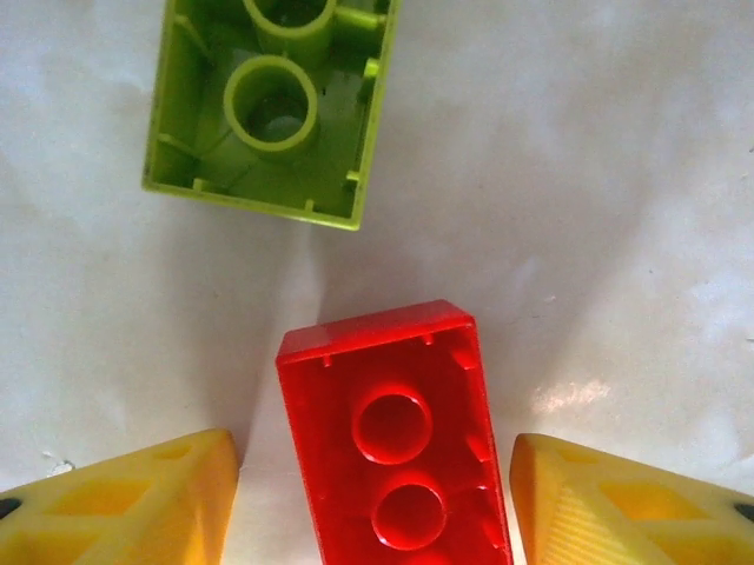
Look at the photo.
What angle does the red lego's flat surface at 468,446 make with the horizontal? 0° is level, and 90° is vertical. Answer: 3°
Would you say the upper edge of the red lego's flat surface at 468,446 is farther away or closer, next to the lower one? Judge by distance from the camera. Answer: Closer
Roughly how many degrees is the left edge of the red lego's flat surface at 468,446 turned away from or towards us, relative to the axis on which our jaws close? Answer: Towards us by 5°
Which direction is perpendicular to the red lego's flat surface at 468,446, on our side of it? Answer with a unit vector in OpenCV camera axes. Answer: (0.09, 0.08, -0.99)
